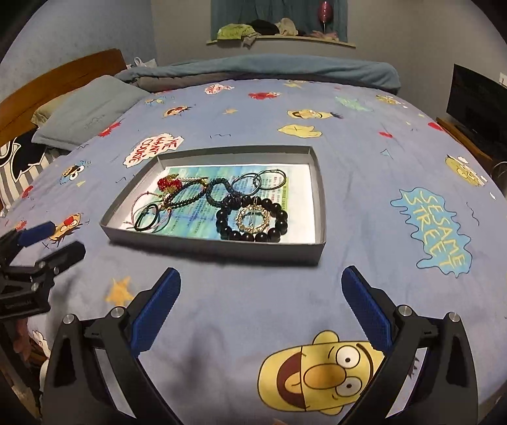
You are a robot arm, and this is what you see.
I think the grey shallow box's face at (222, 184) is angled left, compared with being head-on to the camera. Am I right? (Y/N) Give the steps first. Normal (right, down, forward): (-0.11, -0.70, -0.71)
Result: Y
